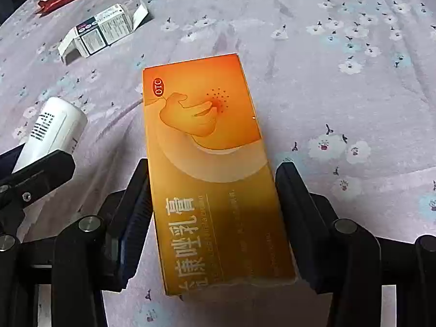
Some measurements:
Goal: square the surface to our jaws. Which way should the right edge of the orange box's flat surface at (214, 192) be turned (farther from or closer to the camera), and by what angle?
0°
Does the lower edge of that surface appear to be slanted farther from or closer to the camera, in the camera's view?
closer
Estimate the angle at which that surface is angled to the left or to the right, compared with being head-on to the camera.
0°
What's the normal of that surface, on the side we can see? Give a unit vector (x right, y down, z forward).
(0.01, -0.42, -0.91)
